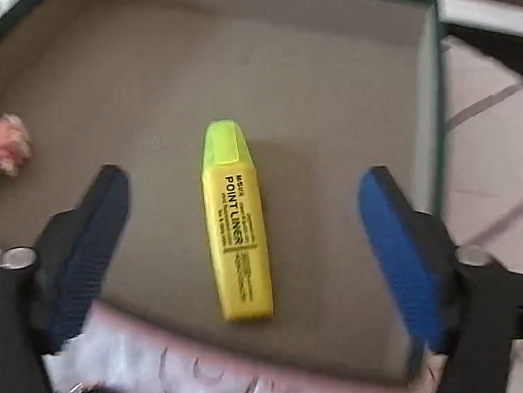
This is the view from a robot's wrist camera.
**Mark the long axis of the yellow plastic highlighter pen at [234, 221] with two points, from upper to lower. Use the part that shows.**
[219, 120] and [251, 321]

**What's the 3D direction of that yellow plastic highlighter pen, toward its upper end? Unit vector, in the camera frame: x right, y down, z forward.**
[-0.17, -0.88, 0.43]

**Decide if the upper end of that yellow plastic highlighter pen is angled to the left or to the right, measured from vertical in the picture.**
left

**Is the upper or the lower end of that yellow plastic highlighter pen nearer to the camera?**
lower

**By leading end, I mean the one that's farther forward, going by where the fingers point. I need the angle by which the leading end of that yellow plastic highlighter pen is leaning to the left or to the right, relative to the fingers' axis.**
left by 10 degrees

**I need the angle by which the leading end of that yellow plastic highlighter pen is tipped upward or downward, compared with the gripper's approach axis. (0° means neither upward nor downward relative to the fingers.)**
up by 31 degrees

